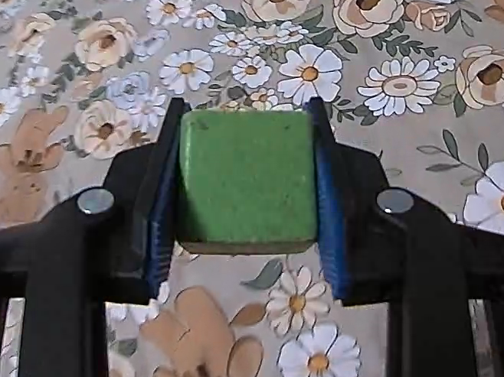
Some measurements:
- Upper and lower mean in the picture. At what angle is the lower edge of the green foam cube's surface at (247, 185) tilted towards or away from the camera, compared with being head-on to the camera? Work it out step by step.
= Normal (right, down, forward): (-0.09, -0.19, -0.98)
Result: Towards by 11°.
